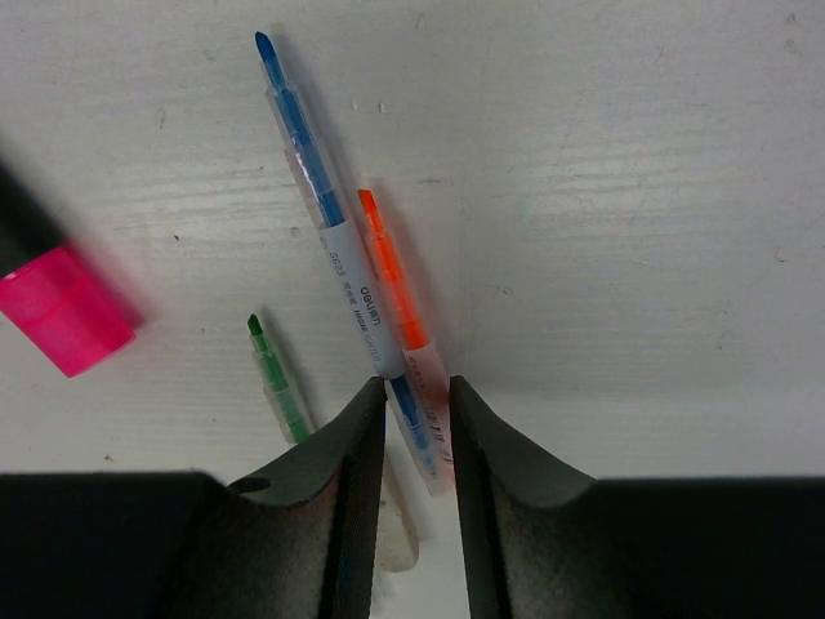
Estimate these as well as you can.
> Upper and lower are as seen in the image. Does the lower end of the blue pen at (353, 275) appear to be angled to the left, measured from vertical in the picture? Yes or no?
No
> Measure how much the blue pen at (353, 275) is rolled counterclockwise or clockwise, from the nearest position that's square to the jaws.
18° counterclockwise
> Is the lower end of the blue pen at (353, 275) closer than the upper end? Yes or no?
No
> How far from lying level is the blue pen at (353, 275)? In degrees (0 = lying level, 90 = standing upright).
2°
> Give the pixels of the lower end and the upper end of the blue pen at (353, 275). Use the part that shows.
(439, 492) and (258, 32)
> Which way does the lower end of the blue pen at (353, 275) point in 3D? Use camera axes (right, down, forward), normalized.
x=0.30, y=0.86, z=0.41
